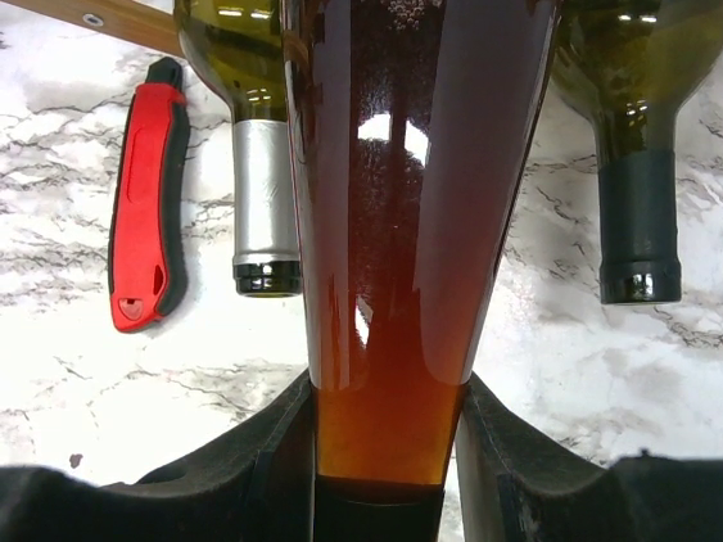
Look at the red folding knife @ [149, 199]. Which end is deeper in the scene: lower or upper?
upper

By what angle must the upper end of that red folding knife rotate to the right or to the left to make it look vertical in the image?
turn it left by 3°

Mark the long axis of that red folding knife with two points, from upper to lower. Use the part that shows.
[158, 55] and [142, 333]

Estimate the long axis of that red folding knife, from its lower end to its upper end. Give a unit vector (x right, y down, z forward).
[0.03, -0.99, 0.15]

